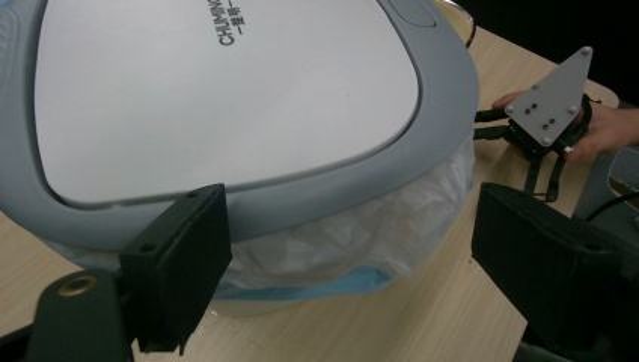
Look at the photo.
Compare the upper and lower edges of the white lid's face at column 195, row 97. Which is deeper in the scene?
upper
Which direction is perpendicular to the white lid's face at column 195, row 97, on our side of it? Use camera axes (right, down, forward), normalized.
x=0.06, y=-0.46, z=-0.88
